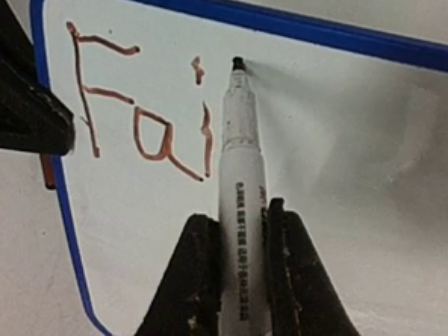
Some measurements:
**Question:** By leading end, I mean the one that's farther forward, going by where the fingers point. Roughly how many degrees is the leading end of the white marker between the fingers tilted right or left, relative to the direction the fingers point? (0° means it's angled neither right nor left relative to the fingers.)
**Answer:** left by 1 degree

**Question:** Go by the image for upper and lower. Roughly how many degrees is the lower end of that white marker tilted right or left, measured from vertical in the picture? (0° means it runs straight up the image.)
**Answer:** right by 2 degrees

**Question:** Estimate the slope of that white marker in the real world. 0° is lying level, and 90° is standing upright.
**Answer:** 29 degrees

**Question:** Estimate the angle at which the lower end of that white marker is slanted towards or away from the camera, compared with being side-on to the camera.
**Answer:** towards by 51 degrees

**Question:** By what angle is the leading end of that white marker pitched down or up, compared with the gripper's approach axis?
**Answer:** down by 7 degrees

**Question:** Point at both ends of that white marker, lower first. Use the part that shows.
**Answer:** [246, 335] and [238, 58]

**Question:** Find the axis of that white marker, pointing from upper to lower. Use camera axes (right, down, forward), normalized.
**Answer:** x=-0.01, y=0.65, z=-0.76

